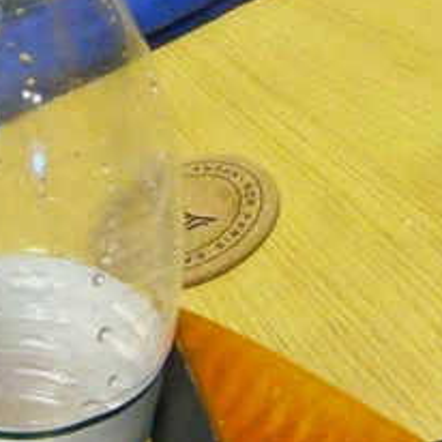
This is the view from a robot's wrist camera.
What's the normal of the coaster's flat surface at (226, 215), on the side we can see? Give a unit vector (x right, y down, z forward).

x=-0.31, y=-0.70, z=-0.64

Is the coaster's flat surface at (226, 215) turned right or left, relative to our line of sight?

Left

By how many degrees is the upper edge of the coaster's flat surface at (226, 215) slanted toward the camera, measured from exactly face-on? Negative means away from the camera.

-48

